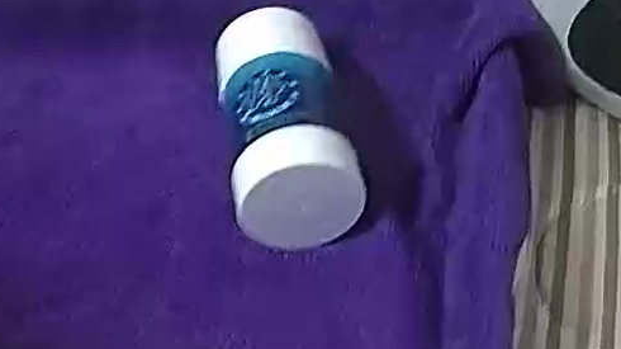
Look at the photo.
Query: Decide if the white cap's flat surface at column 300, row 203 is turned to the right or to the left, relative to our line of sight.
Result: Right.
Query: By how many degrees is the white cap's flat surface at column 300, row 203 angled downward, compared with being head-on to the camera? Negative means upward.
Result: 44
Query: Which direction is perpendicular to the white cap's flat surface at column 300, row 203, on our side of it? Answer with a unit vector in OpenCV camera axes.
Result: [0.15, 0.67, -0.73]
